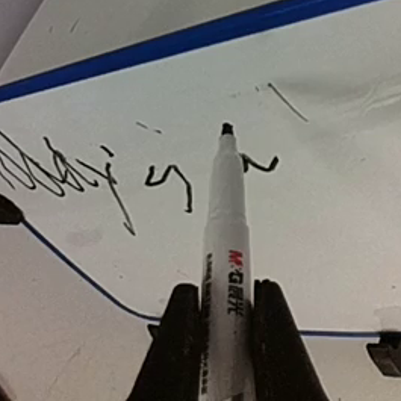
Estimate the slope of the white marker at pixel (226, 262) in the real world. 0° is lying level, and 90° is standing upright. 19 degrees
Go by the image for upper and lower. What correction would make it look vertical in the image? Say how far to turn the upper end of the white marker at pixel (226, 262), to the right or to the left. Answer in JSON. {"turn": "left", "degrees": 1}
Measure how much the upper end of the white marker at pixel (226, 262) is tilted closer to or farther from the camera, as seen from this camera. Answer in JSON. {"direction": "farther", "degrees": 45}
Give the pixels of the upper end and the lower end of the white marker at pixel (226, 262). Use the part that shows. (228, 124) and (225, 400)
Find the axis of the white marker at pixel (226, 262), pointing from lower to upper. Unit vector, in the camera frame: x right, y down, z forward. x=0.05, y=-0.67, z=0.74
